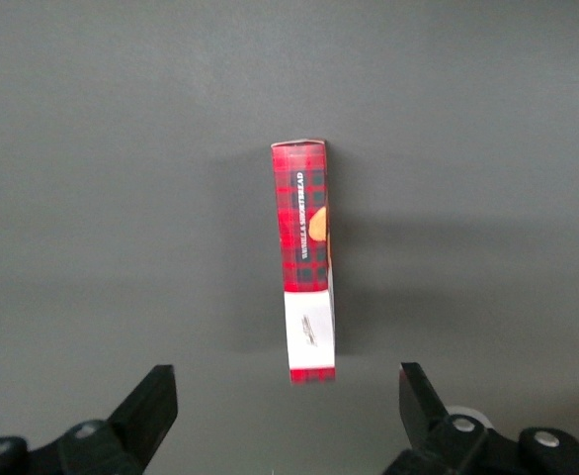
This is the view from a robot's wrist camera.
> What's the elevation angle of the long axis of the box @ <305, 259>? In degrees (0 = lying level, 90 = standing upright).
1°
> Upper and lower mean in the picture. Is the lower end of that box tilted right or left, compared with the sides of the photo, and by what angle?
4° right
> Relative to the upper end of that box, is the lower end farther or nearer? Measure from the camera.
Farther
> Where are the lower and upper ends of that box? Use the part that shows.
<314, 381> and <297, 140>
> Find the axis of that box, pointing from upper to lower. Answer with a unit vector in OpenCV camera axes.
[0.08, 0.96, 0.28]
